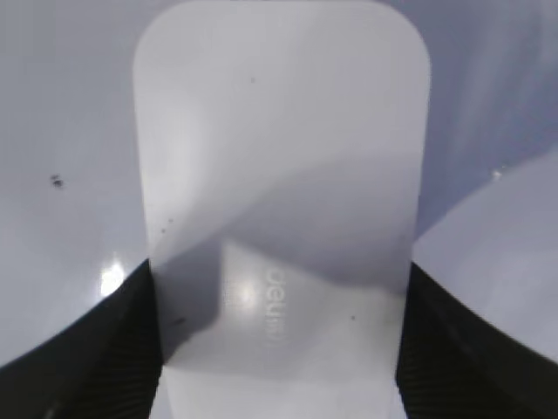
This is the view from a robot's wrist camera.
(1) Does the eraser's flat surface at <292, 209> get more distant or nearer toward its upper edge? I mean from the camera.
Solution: Nearer.
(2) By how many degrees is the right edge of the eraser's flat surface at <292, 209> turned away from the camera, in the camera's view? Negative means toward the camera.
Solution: 0
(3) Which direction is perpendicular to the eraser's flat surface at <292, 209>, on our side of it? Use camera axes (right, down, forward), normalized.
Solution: (-0.04, 0.33, -0.94)
